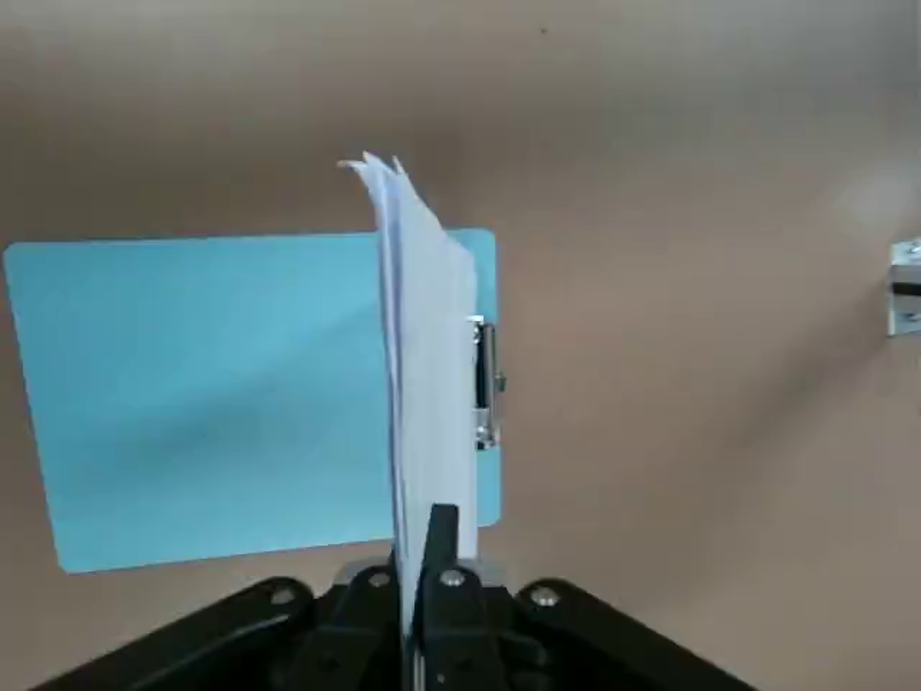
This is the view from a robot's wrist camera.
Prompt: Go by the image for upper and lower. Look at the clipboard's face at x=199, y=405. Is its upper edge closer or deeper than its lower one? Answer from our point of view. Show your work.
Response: Normal (right, down, forward): [0.17, 0.15, -0.97]
Result: closer

